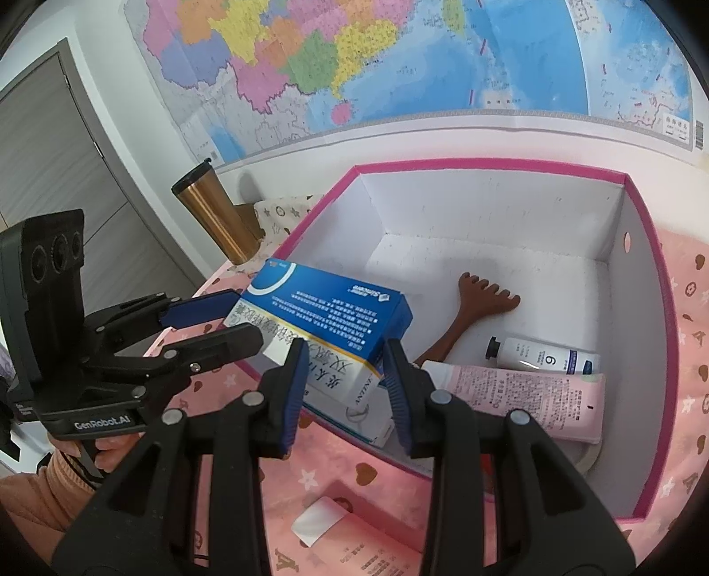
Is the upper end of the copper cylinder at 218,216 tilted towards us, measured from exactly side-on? Yes.
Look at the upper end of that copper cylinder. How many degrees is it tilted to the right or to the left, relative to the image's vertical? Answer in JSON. {"direction": "left", "degrees": 36}
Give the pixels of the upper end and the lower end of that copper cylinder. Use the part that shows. 188,172 and 250,258
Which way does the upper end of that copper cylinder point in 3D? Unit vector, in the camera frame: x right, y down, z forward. (-0.34, -0.64, -0.69)
